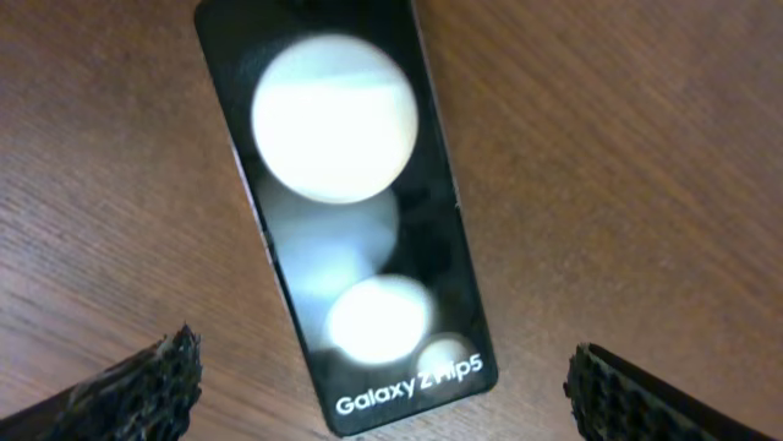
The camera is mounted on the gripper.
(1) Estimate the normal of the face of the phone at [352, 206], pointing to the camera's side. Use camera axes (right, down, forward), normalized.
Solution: [0.13, 0.12, -0.98]
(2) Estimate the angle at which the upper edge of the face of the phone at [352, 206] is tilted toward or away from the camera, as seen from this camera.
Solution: 5 degrees toward the camera
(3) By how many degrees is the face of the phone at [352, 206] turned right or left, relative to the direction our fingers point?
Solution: 8 degrees right
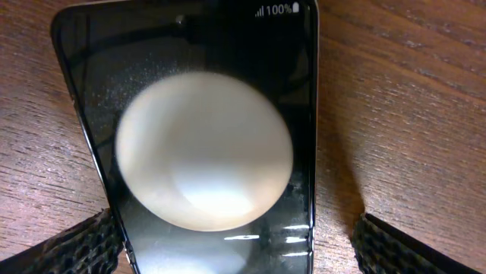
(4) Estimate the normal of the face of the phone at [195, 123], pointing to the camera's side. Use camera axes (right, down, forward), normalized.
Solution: [-0.01, 0.32, -0.95]
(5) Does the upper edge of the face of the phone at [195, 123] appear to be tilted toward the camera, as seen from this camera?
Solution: Yes
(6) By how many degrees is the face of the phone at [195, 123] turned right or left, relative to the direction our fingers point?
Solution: 0 degrees
